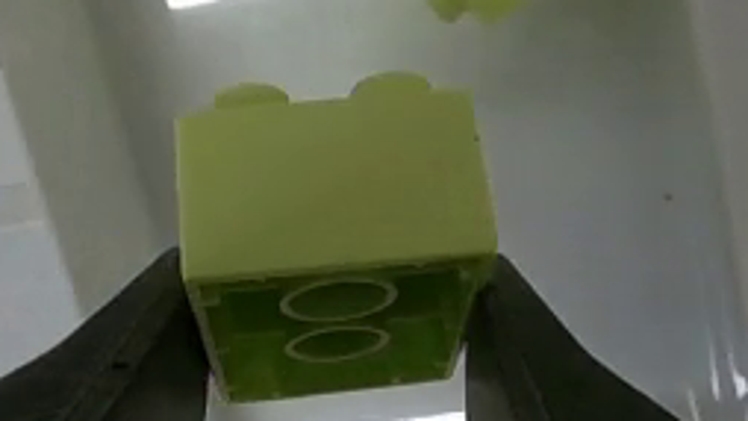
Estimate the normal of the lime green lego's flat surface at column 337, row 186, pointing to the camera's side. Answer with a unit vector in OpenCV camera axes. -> (0.03, -0.38, -0.92)
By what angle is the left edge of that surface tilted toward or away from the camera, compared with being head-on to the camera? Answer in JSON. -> {"direction": "none", "degrees": 0}
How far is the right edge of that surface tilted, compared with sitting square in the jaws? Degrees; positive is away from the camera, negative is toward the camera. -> 2
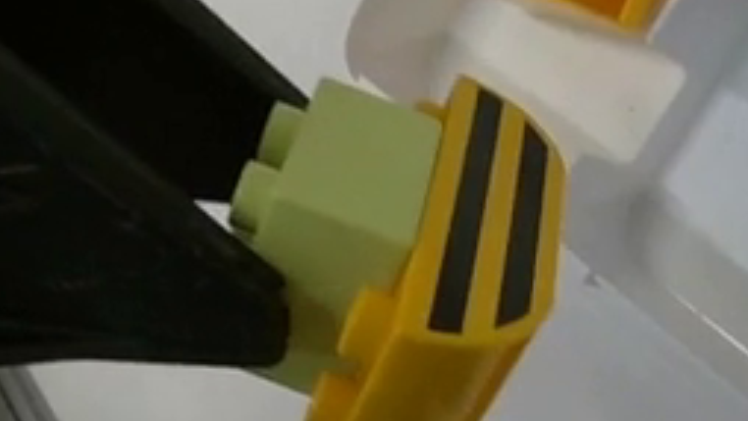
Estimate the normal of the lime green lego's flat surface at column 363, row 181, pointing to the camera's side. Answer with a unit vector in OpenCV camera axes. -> (0.27, -0.76, -0.60)
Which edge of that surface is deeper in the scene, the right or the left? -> right
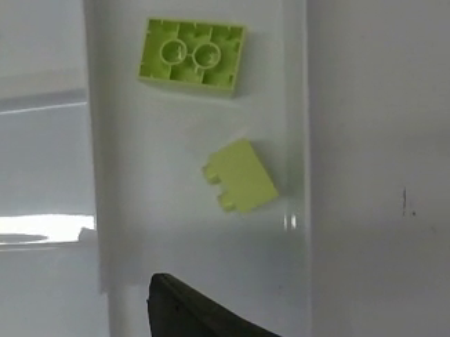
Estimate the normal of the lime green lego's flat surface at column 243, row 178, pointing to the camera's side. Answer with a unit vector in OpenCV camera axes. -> (0.05, -0.06, -1.00)
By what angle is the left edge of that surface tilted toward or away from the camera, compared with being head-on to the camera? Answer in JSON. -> {"direction": "toward", "degrees": 5}
